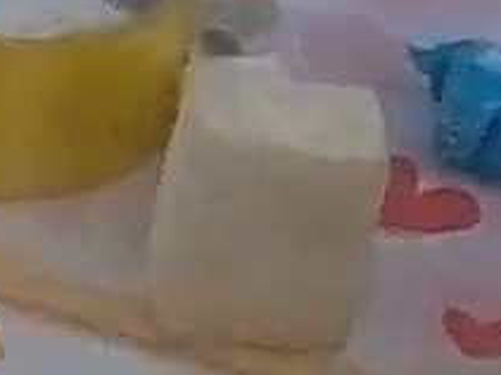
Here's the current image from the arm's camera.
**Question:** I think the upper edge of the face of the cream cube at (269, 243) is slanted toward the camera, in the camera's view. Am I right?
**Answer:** yes

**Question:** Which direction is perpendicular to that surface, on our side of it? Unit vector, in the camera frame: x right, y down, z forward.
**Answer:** (0.03, 0.55, -0.83)

